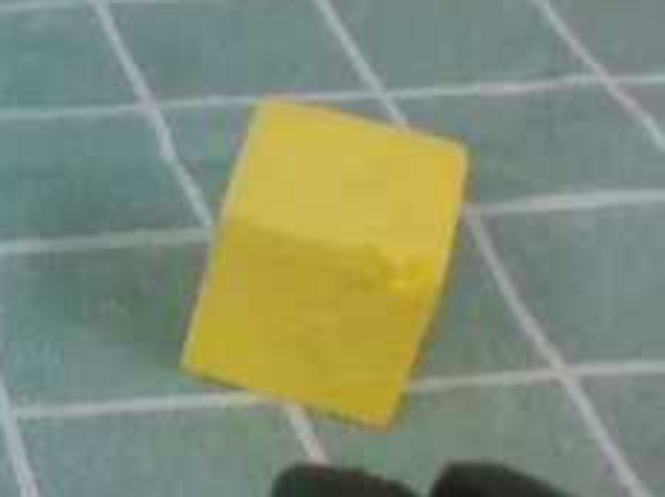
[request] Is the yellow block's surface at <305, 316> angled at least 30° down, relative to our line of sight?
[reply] Yep
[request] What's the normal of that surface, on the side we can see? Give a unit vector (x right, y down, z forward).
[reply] x=-0.15, y=0.58, z=-0.80
